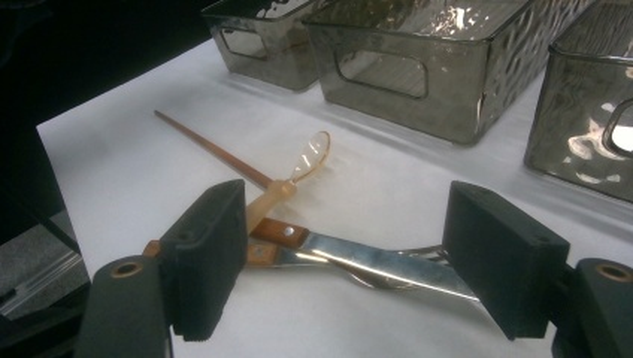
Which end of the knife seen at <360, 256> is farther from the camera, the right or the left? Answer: the left end
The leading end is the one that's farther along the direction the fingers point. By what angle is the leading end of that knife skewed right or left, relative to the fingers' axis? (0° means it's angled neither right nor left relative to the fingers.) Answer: 64° left
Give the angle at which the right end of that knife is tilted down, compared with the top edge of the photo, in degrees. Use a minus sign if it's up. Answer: 15
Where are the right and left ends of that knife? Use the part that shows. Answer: <480, 289> and <253, 226>
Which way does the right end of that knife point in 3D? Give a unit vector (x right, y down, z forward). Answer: x=0.90, y=0.17, z=-0.41
